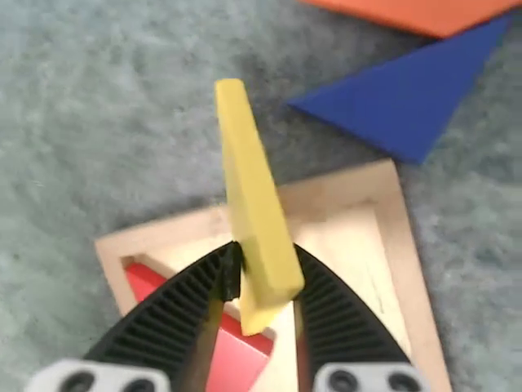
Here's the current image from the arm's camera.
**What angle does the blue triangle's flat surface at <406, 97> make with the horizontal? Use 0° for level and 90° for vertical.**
2 deg

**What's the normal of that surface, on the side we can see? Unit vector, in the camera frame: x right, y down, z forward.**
[-0.26, 0.22, -0.94]

